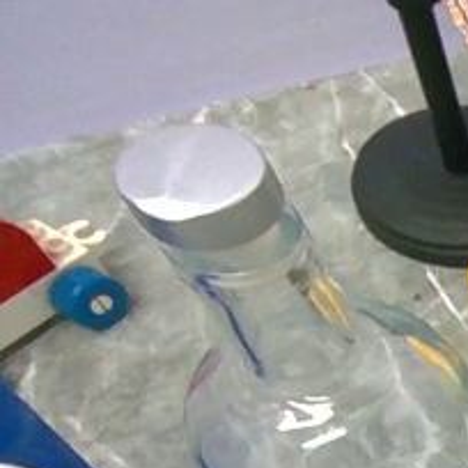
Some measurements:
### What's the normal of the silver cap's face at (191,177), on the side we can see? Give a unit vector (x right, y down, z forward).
(-0.29, -0.64, -0.71)

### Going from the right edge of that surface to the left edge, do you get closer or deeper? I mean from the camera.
Deeper.

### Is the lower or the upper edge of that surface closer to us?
Lower.

